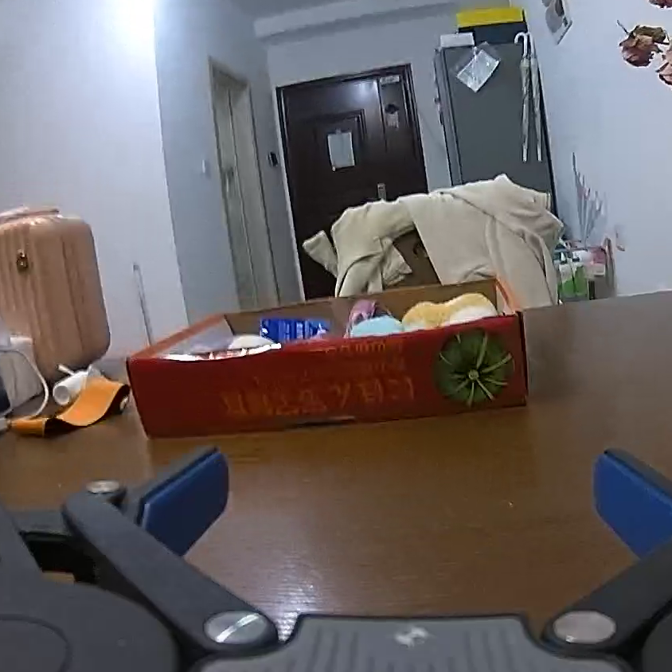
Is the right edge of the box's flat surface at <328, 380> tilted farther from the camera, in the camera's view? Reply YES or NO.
NO
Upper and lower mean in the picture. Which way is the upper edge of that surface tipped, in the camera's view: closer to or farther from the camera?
Closer.
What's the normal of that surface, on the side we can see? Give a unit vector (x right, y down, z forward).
[-0.18, 0.25, -0.95]
